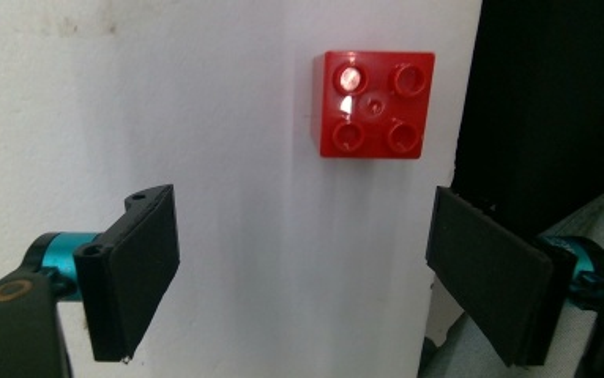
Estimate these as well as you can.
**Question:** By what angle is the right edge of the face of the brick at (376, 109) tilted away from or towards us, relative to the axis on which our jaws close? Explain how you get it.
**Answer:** Normal (right, down, forward): [0.05, 0.26, -0.96]
Line between the fingertips: [1.00, 0.00, 0.09]
Result: 2 degrees towards

